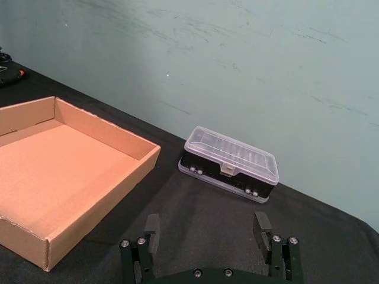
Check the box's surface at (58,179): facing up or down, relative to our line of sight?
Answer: Up
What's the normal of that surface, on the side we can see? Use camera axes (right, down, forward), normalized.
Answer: (0.32, -0.84, -0.44)
